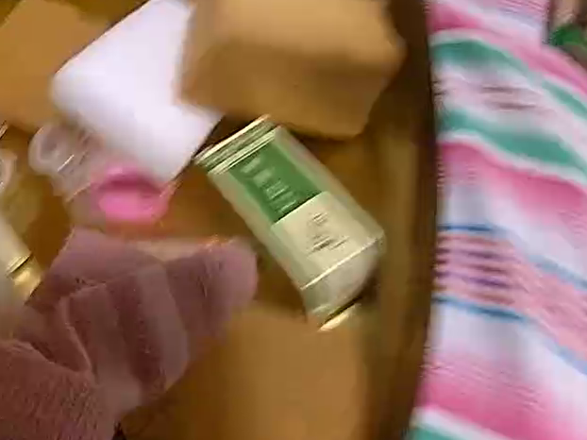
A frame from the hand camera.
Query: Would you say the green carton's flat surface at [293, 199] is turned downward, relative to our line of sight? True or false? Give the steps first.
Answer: Normal (right, down, forward): [-0.09, -0.55, -0.83]
Result: false
